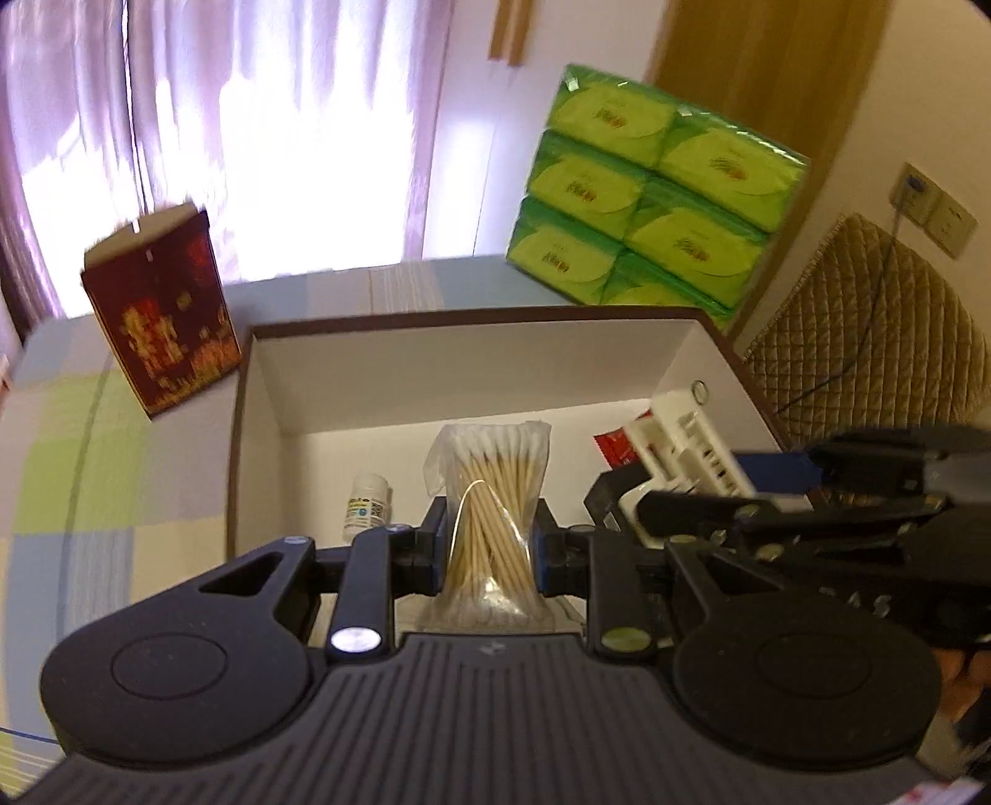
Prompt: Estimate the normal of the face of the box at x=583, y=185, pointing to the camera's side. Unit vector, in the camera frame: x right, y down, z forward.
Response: x=-0.60, y=0.37, z=-0.71

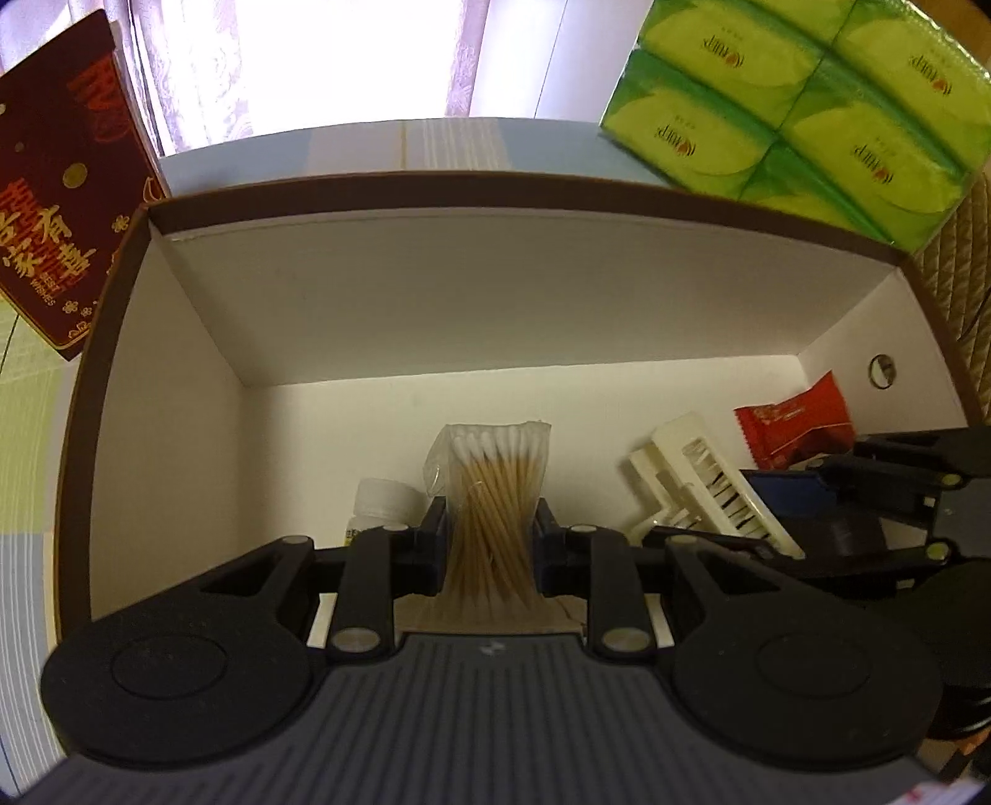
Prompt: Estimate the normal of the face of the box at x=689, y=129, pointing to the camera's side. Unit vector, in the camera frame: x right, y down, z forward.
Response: x=-0.67, y=0.47, z=-0.58

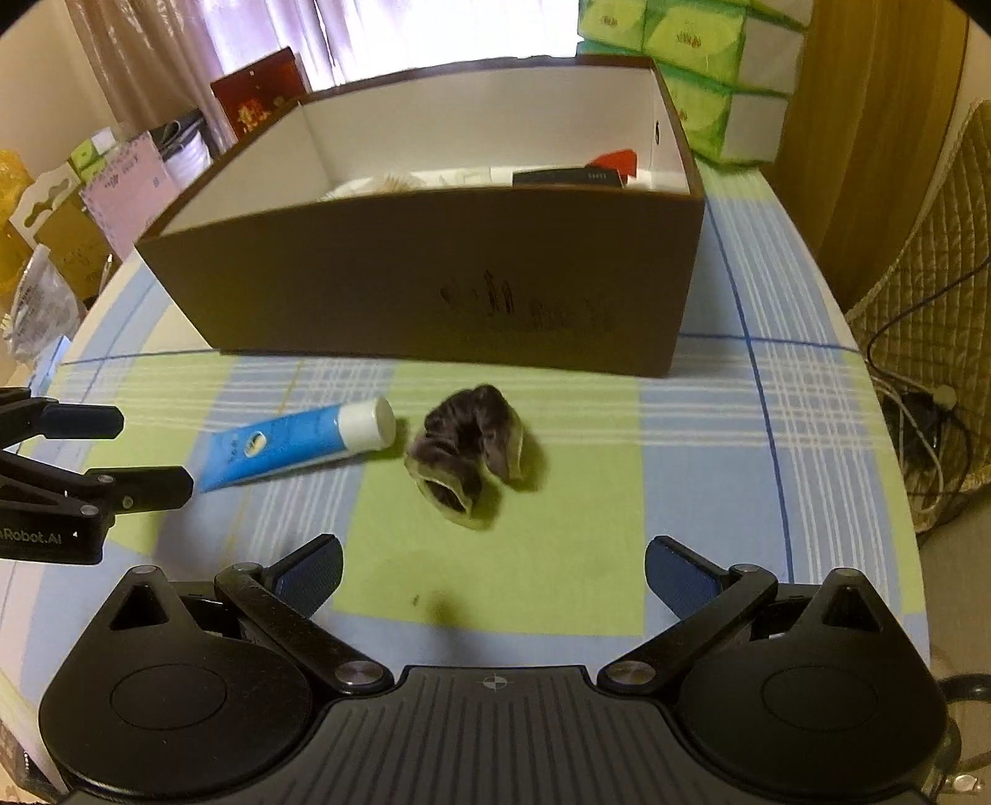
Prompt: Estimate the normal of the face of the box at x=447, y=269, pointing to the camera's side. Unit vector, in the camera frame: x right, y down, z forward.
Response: x=-0.20, y=0.83, z=-0.52

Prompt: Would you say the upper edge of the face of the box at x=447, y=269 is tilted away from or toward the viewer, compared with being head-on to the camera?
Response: Toward.

